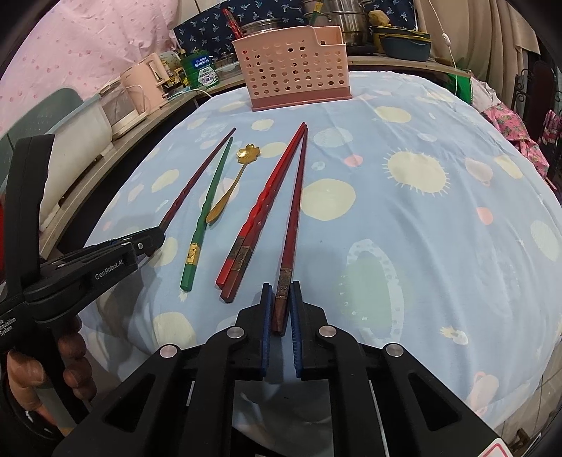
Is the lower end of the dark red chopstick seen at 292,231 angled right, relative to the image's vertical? No.
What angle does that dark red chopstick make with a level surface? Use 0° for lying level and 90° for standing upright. 2 degrees.
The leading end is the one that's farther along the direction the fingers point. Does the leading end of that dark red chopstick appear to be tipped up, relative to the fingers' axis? Yes.
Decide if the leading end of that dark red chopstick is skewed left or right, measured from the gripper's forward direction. Right.
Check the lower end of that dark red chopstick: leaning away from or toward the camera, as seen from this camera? Toward the camera.
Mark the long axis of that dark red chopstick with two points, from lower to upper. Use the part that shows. 275,335 and 306,128
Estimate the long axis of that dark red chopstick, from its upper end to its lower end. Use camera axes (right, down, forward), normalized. x=-0.14, y=0.75, z=-0.64
